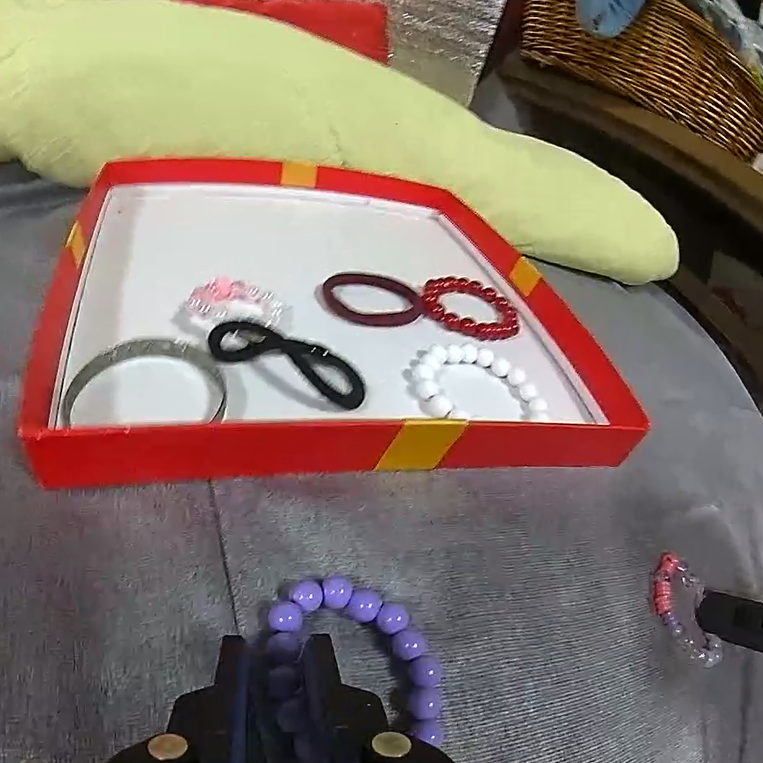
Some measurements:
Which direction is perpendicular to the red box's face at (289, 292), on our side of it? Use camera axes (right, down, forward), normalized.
[0.28, -0.73, -0.62]
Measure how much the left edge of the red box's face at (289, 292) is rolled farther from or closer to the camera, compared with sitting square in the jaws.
Closer to the camera by 6°.
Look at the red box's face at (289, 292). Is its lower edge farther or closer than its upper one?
Closer.
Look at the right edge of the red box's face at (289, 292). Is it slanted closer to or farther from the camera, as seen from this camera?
Farther from the camera.
